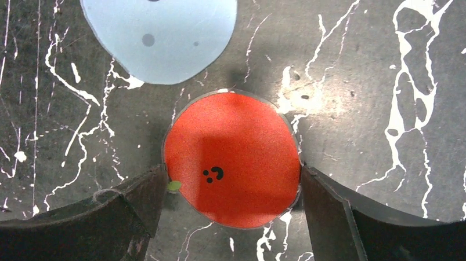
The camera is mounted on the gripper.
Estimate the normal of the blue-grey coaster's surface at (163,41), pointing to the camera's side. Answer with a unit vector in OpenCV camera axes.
(-0.07, 0.16, -0.98)
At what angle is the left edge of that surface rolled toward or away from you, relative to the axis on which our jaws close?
2° away.
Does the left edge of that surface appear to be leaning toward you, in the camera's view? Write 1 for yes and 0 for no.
0
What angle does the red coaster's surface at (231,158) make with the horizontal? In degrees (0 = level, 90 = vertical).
1°.
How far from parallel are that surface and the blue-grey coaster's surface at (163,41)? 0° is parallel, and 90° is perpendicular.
1°.
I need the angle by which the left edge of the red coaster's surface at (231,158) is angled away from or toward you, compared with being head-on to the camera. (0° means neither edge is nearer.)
5° away.
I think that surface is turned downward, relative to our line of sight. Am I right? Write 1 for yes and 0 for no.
1
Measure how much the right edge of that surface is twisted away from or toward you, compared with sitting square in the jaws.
3° toward.
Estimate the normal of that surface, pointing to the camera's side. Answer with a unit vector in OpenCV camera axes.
(-0.09, 0.17, -0.98)
